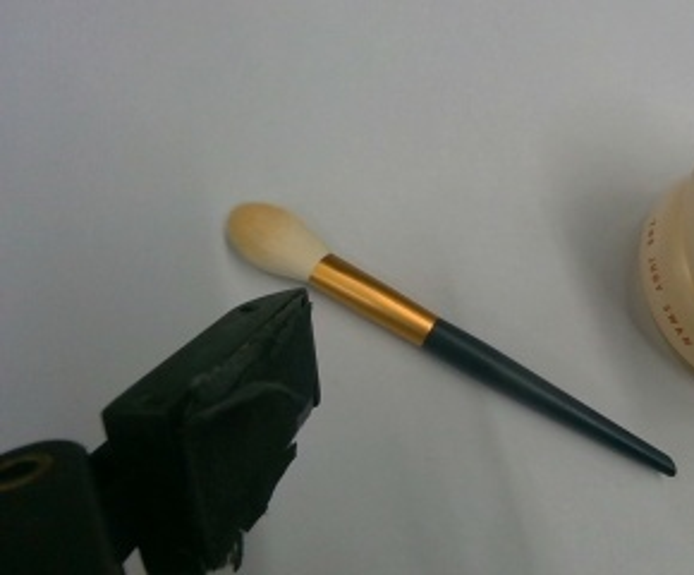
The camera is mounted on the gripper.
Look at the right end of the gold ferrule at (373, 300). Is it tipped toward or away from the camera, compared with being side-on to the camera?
toward
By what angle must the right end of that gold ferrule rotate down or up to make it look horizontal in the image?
turn it up by 30 degrees
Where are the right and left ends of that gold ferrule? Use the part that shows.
(429, 332) and (315, 265)
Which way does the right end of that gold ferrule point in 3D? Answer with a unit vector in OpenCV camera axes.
(0.84, 0.51, -0.20)
